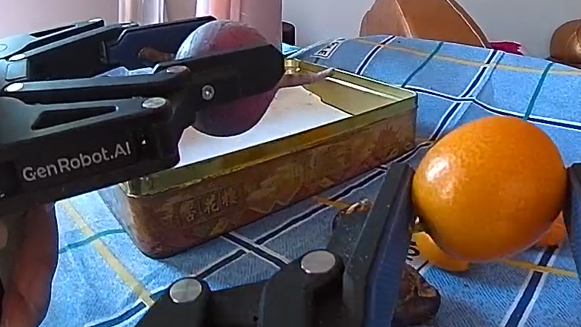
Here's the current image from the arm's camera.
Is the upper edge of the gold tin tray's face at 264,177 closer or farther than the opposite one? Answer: Closer
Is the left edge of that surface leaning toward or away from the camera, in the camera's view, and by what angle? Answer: Toward by 39°
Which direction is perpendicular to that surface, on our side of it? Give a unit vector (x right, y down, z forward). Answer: [0.64, 0.29, -0.71]
